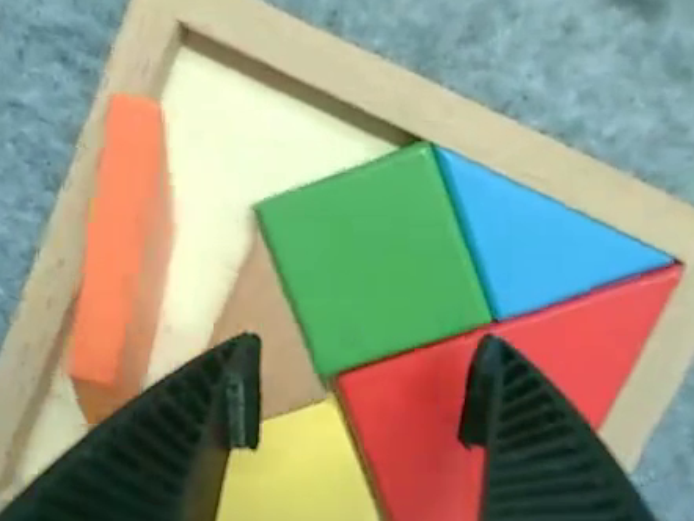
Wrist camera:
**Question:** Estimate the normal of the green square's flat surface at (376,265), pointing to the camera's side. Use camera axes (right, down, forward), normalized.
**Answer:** (0.01, 0.17, -0.99)

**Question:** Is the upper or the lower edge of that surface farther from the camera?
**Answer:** lower

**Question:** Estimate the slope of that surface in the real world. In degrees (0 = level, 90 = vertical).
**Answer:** 1 degree

